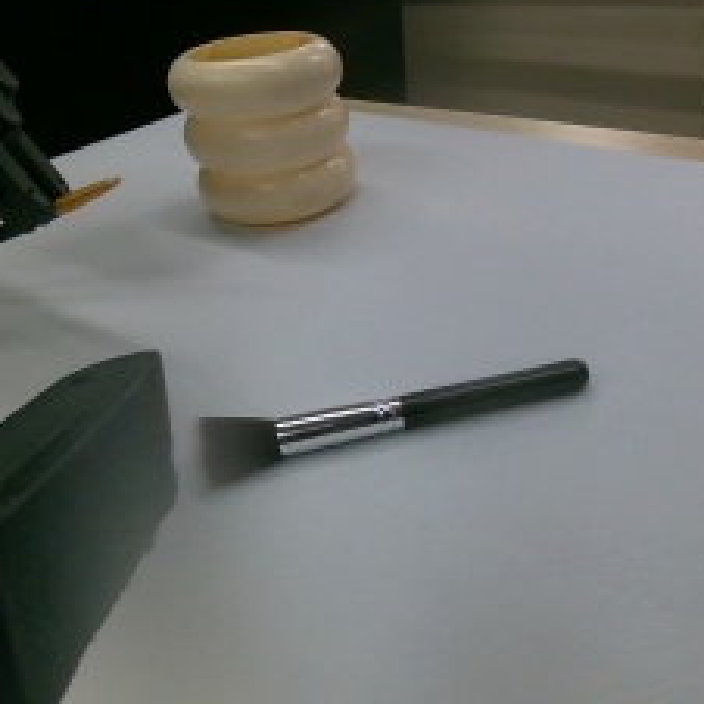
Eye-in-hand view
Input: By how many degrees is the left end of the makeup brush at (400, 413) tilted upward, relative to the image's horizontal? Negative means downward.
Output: -12
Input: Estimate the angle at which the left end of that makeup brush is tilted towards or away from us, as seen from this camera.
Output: towards us by 3 degrees
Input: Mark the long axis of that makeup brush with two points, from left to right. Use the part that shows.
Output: (205, 455) and (588, 372)
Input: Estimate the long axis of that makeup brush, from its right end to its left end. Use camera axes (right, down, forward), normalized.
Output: [-0.98, 0.20, 0.00]
